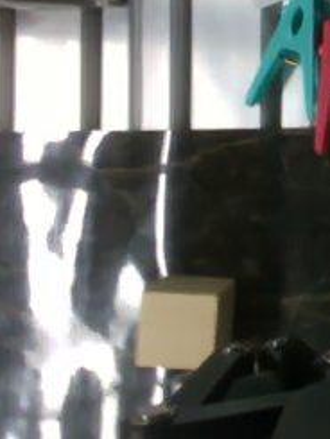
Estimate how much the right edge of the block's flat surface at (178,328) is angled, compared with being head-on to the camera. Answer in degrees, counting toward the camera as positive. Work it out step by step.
Normal (right, down, forward): (-0.37, 0.09, -0.92)
Result: 21
